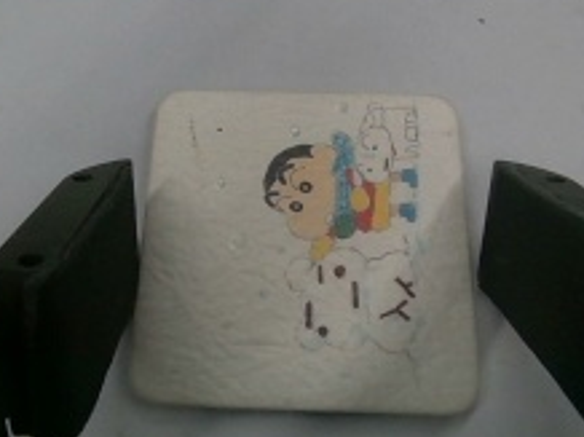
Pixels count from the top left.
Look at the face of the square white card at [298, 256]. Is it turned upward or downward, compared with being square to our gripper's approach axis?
up
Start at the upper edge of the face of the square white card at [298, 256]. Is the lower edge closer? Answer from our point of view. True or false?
true
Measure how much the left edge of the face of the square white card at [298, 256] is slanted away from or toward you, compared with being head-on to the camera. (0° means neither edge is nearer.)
1 deg toward
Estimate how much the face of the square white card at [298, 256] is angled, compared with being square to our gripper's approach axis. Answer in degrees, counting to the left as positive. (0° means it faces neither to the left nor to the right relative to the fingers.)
2
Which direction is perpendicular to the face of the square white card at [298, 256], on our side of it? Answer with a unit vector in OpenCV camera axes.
[0.01, -0.25, -0.97]
